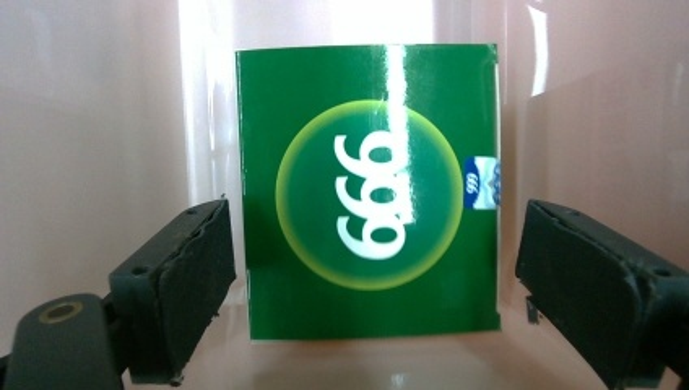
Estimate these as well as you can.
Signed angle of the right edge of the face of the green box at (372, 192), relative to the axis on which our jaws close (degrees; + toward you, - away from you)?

0

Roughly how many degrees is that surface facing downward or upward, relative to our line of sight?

4 deg down.

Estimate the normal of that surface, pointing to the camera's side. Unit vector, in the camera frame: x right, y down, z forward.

x=0.00, y=0.07, z=-1.00

